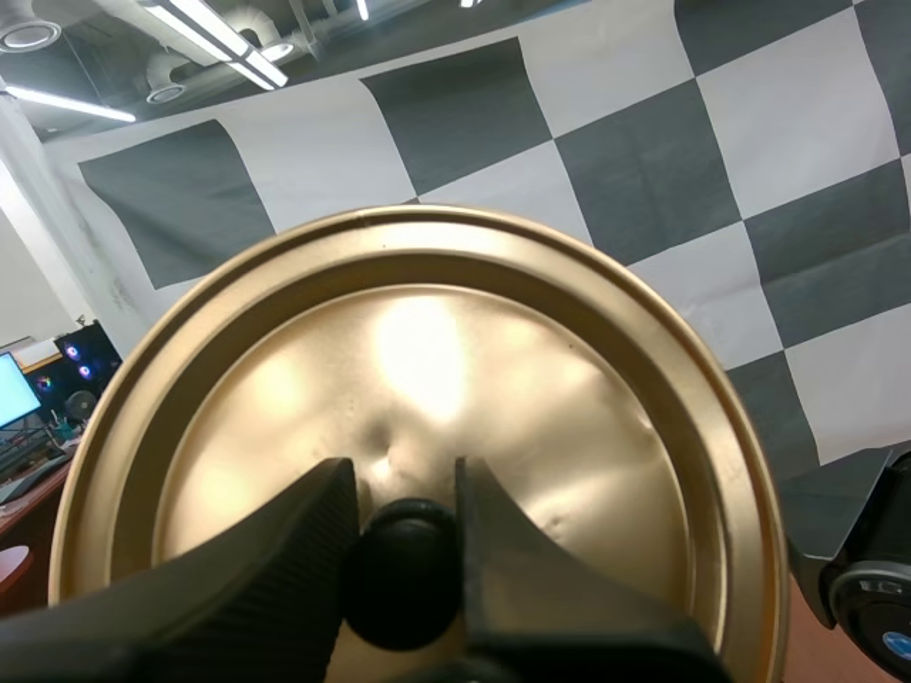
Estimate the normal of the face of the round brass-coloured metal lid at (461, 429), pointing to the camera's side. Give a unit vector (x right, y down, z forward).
(-0.05, -0.16, -0.99)

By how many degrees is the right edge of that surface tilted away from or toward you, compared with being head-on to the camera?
2° toward.

